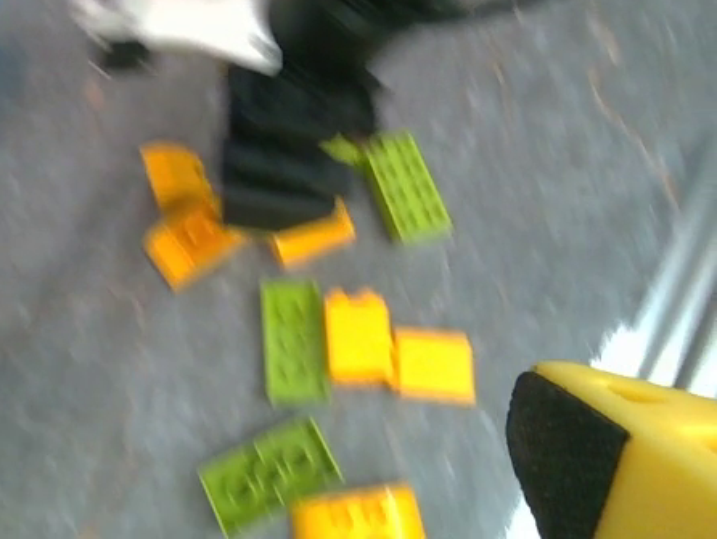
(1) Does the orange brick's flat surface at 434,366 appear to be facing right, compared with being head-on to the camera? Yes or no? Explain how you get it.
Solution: Normal (right, down, forward): [0.17, -0.28, -0.94]
Result: yes
